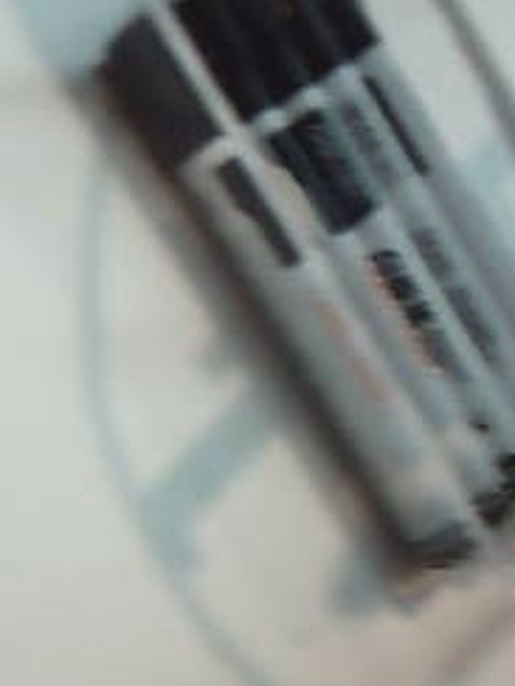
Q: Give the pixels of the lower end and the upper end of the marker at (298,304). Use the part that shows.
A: (466,560) and (121,32)
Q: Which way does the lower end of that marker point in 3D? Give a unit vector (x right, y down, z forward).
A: [0.56, 0.83, 0.03]
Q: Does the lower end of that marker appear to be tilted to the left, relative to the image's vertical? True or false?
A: False
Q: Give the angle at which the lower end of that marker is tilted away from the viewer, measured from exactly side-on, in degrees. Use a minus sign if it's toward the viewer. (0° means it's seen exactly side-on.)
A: 2
